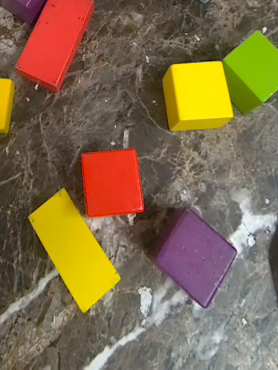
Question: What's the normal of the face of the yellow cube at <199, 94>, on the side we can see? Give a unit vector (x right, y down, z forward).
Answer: (0.13, -0.06, -0.99)

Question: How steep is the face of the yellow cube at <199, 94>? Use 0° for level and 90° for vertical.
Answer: 1°

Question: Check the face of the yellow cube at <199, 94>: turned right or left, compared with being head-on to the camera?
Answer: right

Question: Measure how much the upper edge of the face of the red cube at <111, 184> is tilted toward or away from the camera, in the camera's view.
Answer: 3° away

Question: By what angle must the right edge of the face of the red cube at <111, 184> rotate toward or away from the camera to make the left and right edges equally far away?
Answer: turn it 3° toward the camera

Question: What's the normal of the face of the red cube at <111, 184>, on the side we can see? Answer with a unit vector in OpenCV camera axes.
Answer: (0.12, -0.05, -0.99)

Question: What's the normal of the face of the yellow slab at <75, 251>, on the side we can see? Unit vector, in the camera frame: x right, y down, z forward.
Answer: (0.12, -0.07, -0.99)

